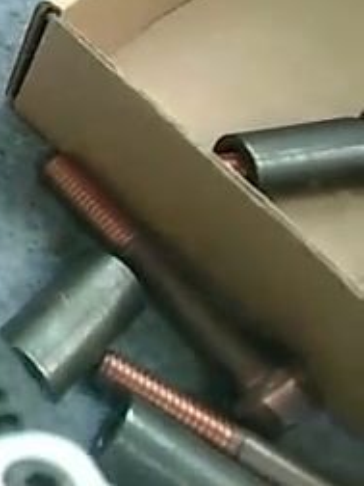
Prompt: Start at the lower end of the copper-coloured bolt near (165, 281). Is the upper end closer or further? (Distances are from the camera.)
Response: further

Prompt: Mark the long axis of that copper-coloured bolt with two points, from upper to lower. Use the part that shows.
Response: (50, 159) and (297, 422)

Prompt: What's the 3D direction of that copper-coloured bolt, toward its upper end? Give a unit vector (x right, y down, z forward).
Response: [-0.66, -0.73, 0.19]

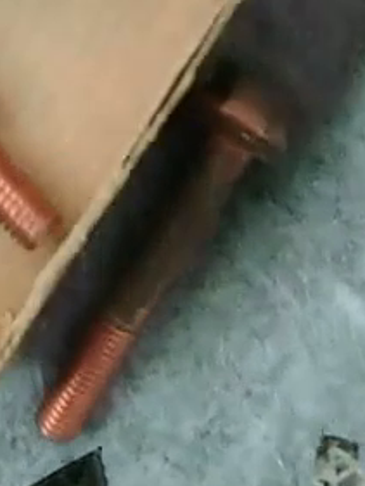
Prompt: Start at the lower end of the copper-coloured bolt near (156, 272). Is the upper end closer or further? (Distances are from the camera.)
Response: closer

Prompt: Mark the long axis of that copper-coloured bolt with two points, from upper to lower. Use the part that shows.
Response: (272, 96) and (47, 437)

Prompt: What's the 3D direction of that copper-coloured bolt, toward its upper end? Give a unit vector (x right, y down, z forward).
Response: [0.54, -0.82, -0.19]

